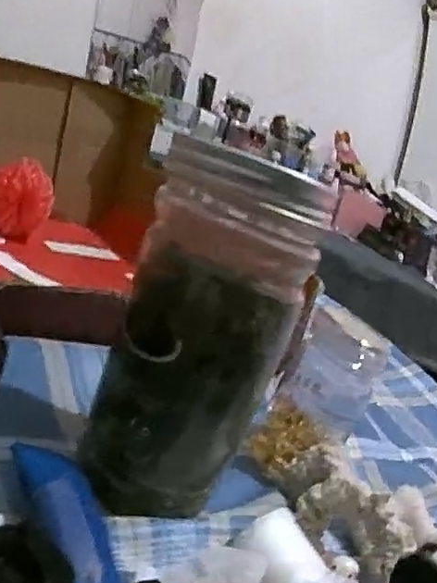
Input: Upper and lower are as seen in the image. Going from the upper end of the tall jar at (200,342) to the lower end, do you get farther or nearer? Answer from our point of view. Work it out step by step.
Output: Ends: lower (125,523); upper (253,154)
Axis, upper to lower (right, down, forward): (-0.33, 0.92, 0.20)
Result: Farther
